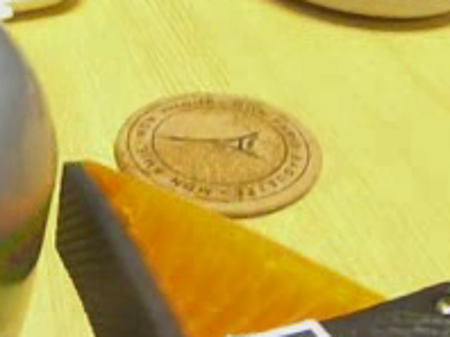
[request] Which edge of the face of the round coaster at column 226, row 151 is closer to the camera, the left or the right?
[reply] Left
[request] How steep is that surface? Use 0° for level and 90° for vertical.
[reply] 2°
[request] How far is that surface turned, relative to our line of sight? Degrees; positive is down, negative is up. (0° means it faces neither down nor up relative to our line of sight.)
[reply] -47
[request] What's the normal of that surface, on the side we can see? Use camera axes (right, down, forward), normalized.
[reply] (0.25, -0.69, -0.68)
